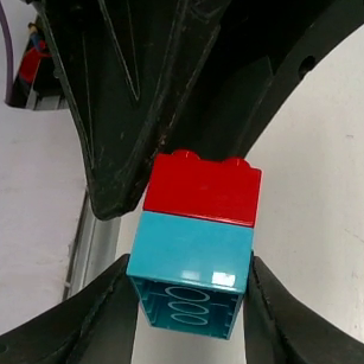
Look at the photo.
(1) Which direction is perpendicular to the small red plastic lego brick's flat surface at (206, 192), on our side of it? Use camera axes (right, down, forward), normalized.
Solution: x=0.00, y=-0.48, z=-0.88
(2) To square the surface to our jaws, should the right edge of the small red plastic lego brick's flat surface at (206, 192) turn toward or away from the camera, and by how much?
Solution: turn it toward the camera by 3°
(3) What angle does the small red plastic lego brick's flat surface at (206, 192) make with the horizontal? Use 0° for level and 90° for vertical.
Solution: 17°
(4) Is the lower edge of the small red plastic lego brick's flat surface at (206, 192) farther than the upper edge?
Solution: no
